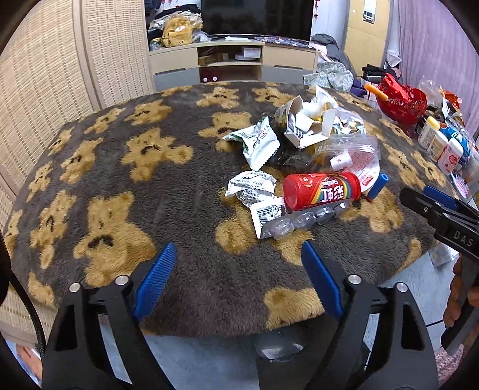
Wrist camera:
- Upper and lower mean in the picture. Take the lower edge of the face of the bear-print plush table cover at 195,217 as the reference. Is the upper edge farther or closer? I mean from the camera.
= Farther
